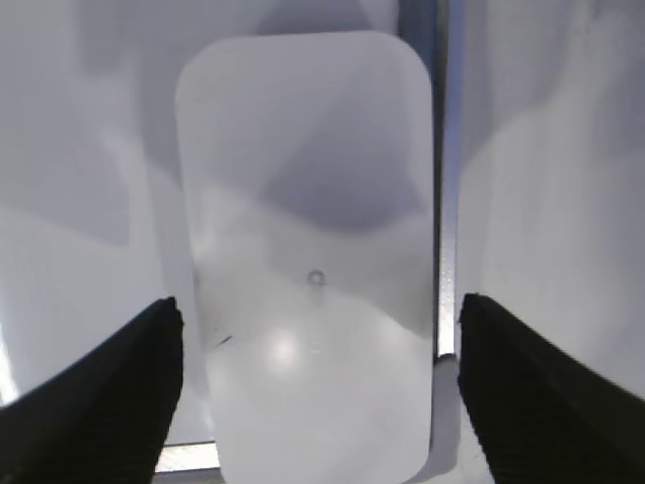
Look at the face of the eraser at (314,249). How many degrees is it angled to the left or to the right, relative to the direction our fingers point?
Right by 6°
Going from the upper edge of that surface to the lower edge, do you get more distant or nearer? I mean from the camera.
More distant
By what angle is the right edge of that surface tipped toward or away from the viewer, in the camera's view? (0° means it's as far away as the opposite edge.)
Away by 6°
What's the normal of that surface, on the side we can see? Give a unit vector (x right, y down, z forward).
(0.12, 0.27, -0.96)
